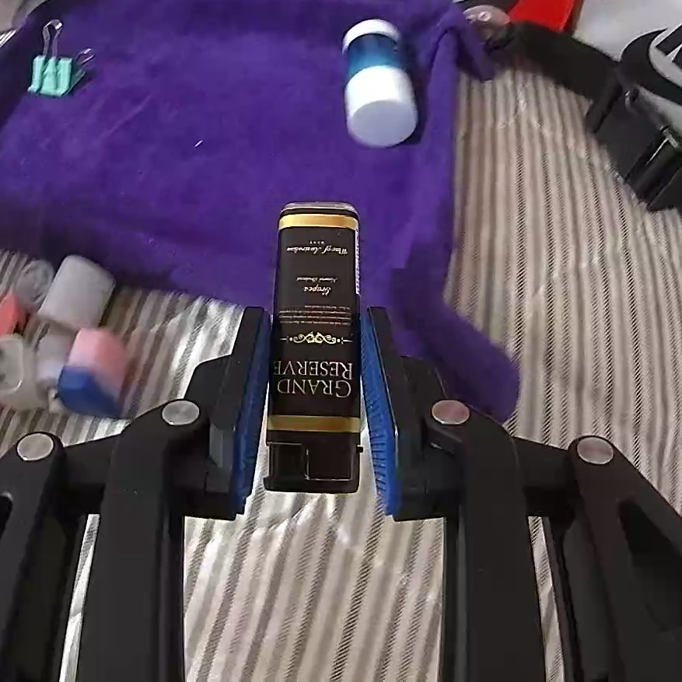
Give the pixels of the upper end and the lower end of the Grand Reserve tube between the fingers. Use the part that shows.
[319, 202] and [314, 493]

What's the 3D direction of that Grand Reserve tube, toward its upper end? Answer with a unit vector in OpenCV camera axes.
[0.00, -0.99, 0.17]

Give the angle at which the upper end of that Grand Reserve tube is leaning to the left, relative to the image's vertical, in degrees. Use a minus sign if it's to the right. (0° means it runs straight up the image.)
-1

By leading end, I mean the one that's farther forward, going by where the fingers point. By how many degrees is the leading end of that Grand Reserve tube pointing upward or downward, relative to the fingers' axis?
upward by 48°

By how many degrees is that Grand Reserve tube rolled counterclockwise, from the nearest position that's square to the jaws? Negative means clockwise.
-2

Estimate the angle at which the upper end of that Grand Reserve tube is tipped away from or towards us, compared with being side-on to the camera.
away from us by 10°

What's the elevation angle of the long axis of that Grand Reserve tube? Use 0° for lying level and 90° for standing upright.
10°

